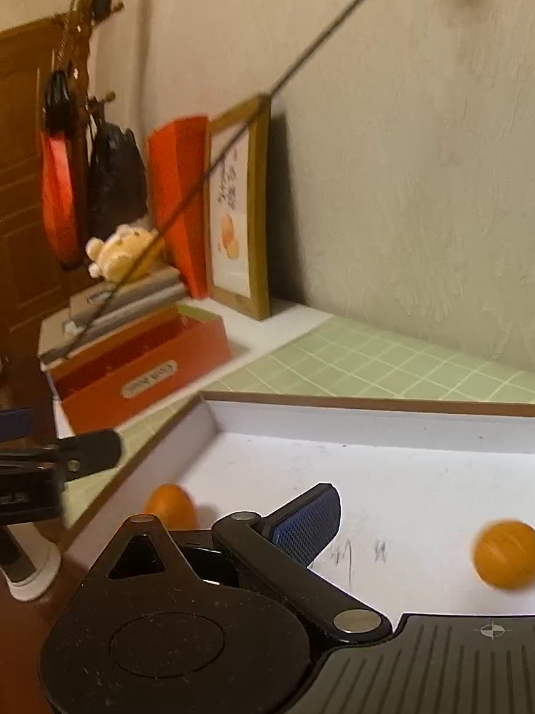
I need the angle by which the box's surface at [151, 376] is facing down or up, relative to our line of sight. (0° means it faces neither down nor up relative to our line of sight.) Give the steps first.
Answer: Normal (right, down, forward): (0.54, 0.19, -0.82)
Result: Down by 13°
